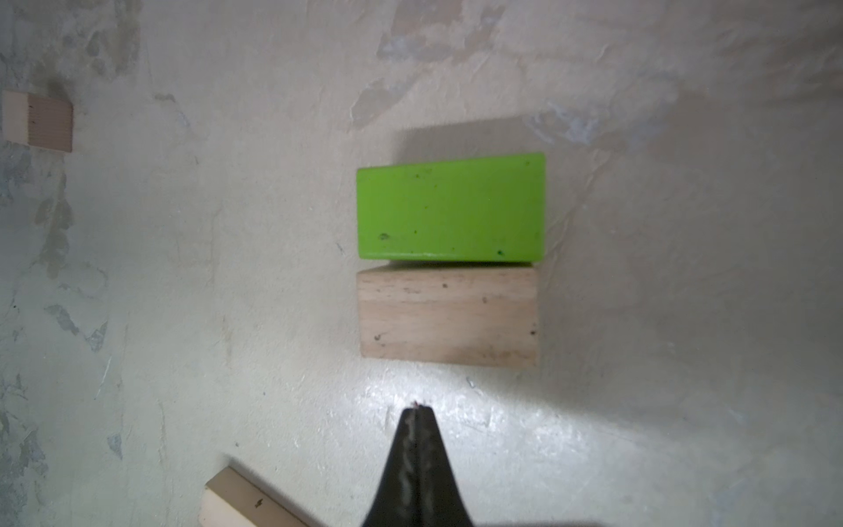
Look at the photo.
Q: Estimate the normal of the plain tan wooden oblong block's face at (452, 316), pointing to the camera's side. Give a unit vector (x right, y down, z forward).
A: x=-0.30, y=0.10, z=-0.95
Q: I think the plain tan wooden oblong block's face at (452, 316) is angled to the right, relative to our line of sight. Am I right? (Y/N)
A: N
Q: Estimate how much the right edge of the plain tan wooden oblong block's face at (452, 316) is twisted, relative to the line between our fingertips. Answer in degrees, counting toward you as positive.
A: 19
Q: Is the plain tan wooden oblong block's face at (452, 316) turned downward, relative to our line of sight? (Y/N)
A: Y
